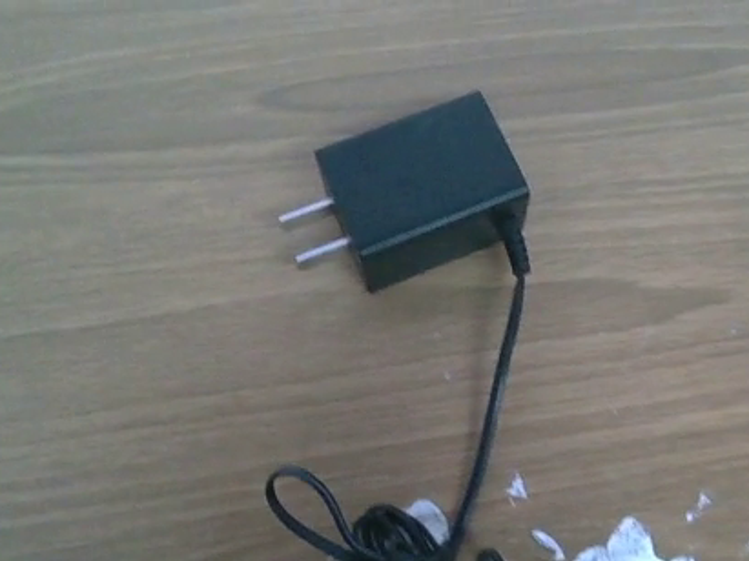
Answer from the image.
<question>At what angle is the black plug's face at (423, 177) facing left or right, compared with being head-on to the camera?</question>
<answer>left by 1°</answer>
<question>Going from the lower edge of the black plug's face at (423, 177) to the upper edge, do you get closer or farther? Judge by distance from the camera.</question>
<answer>farther</answer>
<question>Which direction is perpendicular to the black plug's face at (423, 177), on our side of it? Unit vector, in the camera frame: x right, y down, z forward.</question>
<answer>(-0.08, -0.40, -0.91)</answer>
